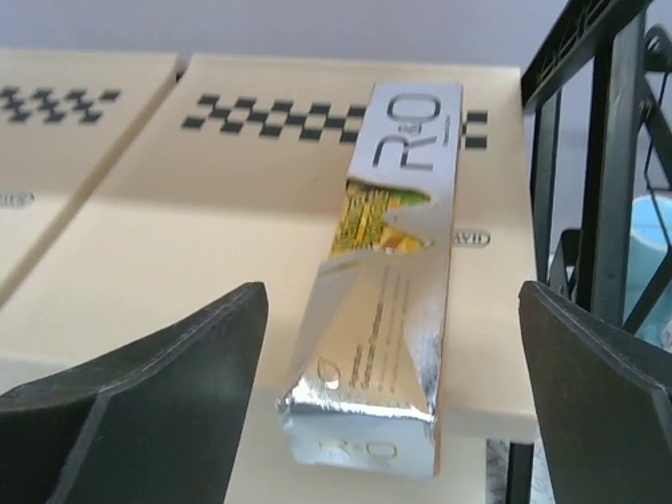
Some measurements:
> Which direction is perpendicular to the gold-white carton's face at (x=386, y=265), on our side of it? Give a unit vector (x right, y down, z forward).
x=-0.14, y=-0.68, z=-0.72
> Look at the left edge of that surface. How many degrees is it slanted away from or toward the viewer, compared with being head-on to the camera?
away by 6 degrees
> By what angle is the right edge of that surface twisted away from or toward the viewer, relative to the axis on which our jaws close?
toward by 4 degrees
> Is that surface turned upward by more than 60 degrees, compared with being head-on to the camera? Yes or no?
no
